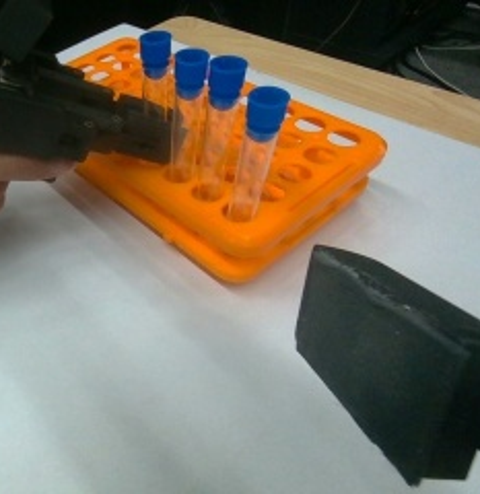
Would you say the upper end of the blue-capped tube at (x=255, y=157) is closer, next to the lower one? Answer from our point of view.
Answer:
Yes
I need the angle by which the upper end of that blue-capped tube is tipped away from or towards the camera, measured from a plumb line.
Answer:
4 degrees towards
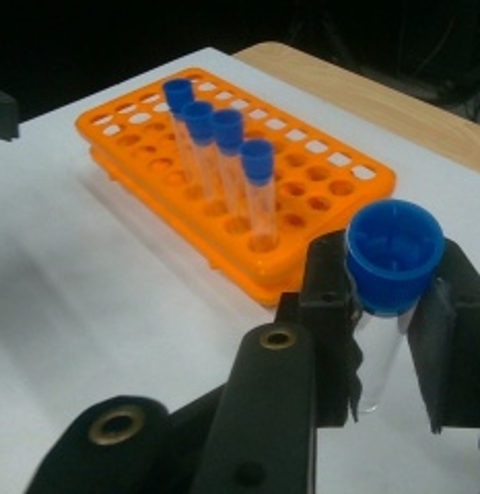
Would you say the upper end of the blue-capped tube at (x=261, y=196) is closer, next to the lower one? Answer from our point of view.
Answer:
Yes
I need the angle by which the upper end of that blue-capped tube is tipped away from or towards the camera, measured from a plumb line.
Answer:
4 degrees towards
